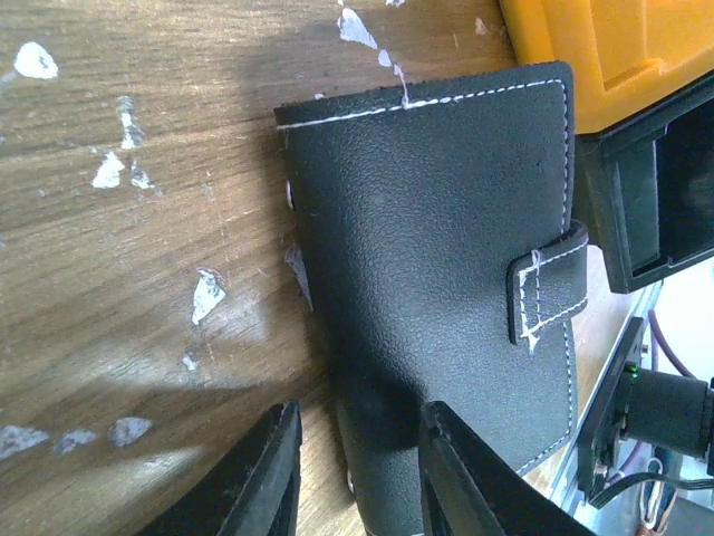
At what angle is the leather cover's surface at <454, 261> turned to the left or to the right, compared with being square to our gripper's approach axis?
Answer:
Right by 29 degrees
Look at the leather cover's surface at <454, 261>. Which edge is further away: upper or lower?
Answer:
Lower
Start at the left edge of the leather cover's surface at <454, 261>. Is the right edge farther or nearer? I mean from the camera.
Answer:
Farther
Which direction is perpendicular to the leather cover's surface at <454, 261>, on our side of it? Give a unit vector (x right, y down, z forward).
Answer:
(0.49, 0.23, -0.84)
